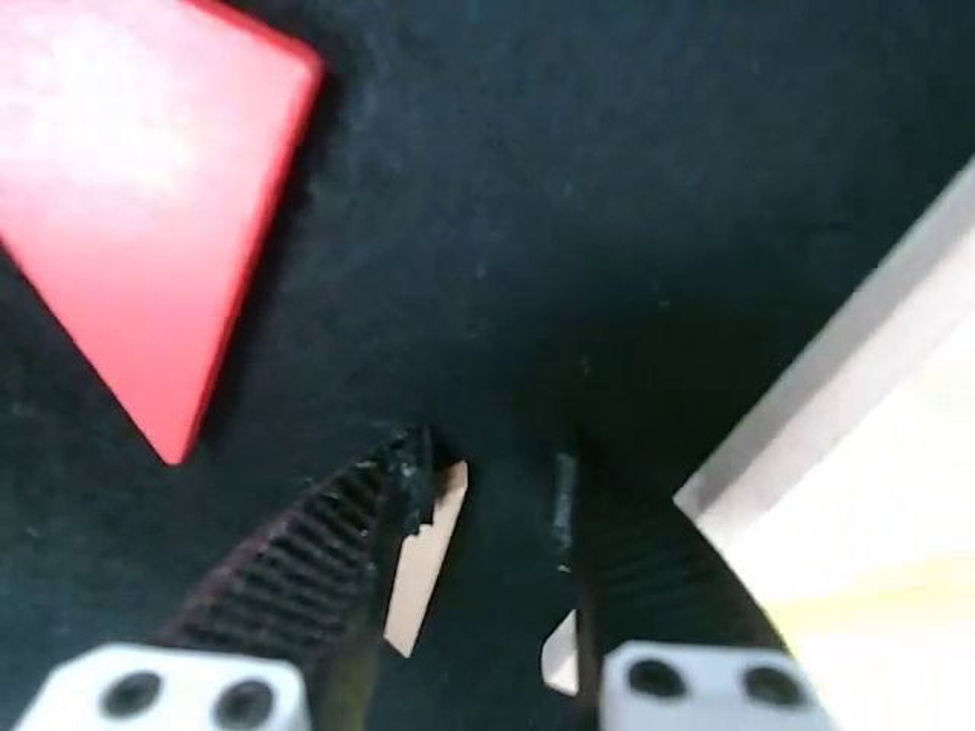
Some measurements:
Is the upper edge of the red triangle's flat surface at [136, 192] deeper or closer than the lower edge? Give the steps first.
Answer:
Normal (right, down, forward): (-0.02, 0.51, -0.86)
Result: closer
